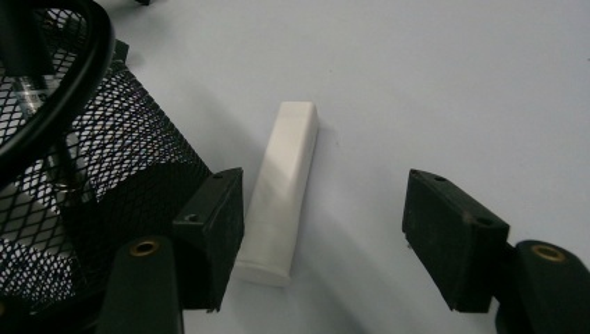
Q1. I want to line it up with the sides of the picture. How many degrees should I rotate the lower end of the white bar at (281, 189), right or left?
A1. Turn it 13 degrees right.

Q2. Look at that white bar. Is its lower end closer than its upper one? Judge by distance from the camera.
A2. Yes.

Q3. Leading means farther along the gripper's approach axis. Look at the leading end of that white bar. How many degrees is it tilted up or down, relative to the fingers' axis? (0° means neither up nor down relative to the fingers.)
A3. 41 degrees up.

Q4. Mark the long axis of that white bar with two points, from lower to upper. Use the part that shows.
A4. (259, 284) and (302, 99)

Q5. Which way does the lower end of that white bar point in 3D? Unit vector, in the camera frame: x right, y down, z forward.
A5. [-0.18, 0.84, -0.52]

